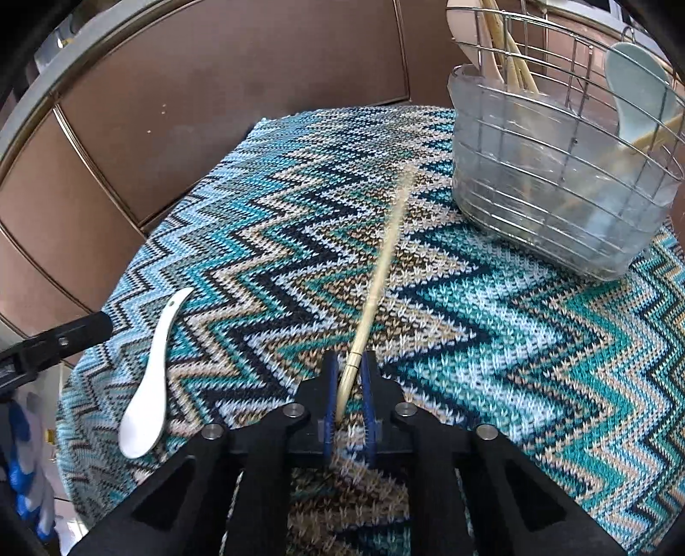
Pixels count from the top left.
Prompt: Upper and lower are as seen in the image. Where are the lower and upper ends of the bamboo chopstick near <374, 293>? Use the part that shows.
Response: <333, 421> and <411, 165>

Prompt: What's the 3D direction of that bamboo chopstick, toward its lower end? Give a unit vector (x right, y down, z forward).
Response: (-0.31, 0.80, -0.52)

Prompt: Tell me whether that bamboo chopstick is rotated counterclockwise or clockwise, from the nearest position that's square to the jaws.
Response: CW

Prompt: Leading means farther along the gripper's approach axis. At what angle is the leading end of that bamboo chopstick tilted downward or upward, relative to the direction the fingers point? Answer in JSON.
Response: {"direction": "up", "degrees": 45}

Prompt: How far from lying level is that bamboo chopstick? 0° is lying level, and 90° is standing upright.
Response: 2°

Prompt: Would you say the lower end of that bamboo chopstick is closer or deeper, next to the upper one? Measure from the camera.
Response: closer

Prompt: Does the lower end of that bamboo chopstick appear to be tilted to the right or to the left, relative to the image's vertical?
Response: left

